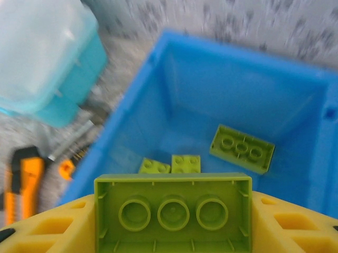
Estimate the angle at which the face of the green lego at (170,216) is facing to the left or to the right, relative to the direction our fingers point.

left by 1°

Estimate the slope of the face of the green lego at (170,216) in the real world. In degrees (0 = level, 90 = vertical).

22°

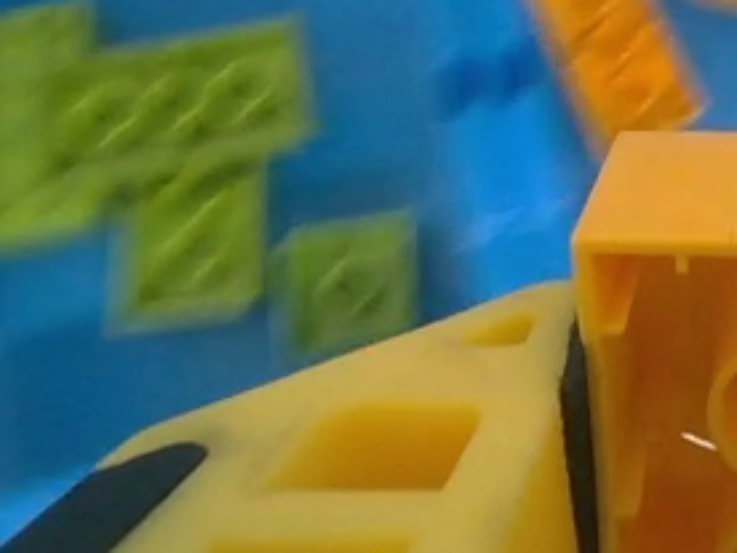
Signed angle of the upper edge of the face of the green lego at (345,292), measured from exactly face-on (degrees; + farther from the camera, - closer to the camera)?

-5

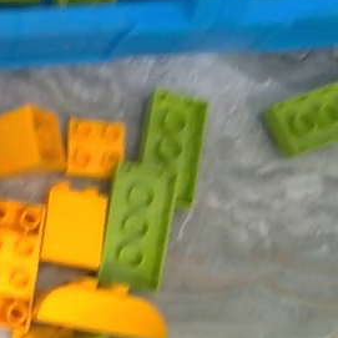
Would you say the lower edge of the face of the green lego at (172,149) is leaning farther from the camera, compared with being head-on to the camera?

nope

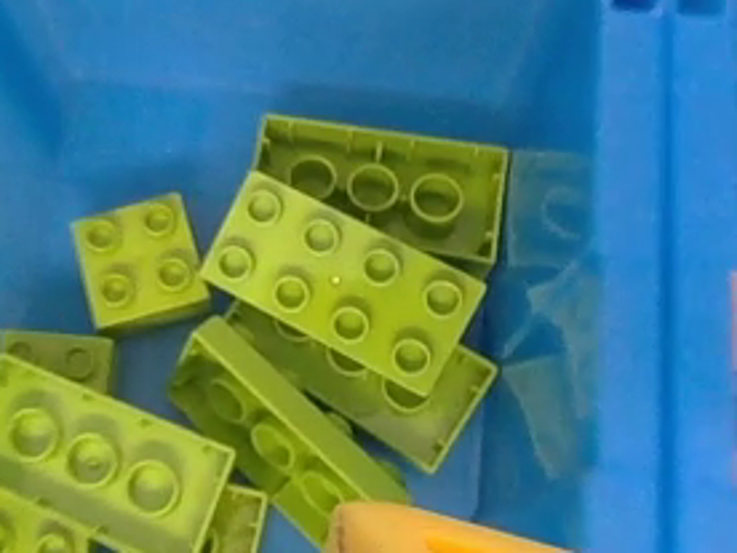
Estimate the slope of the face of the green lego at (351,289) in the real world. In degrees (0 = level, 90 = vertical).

13°

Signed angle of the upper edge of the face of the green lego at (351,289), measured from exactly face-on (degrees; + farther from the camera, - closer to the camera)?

3

